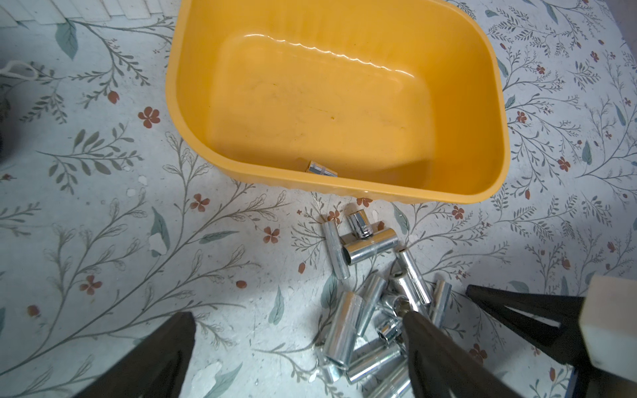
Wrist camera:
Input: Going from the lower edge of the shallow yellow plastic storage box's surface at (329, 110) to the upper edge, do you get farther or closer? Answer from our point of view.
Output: Farther.
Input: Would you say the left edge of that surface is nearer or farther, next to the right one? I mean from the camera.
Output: Nearer.
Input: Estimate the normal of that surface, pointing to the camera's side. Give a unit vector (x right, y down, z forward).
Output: x=0.24, y=-0.16, z=-0.96
